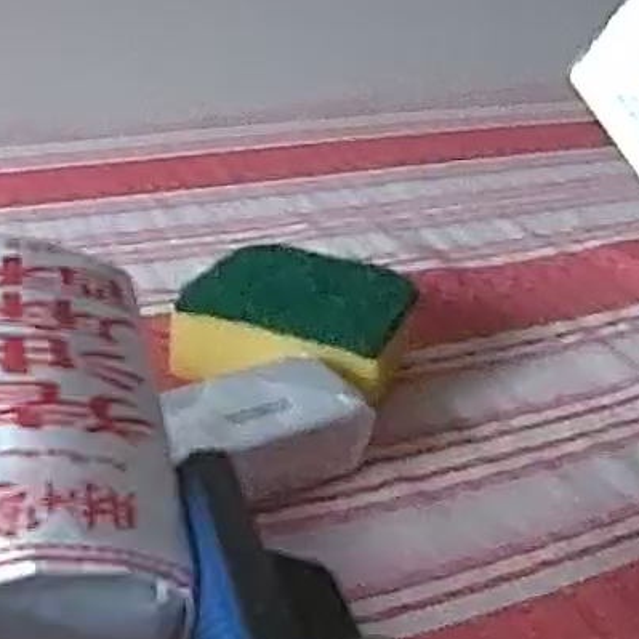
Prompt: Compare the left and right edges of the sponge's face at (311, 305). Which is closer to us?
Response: Left.

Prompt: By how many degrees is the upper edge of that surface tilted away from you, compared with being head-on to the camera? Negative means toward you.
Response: 59

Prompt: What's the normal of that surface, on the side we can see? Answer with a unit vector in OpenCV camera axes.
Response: (0.09, -0.85, -0.53)

